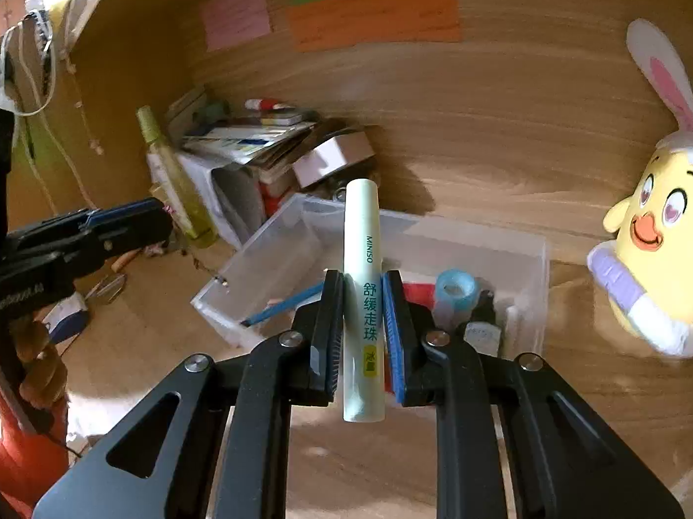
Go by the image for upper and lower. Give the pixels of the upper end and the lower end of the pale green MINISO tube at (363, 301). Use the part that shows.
(363, 178) and (362, 422)

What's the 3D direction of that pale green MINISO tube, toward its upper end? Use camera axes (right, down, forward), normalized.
[0.03, -0.92, 0.39]

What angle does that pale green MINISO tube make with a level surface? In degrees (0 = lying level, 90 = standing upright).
20 deg.

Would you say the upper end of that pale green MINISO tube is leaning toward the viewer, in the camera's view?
No.

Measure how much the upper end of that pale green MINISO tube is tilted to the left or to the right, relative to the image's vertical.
0 deg.

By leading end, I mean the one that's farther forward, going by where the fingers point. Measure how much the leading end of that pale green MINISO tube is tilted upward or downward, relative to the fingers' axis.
Up by 42 deg.

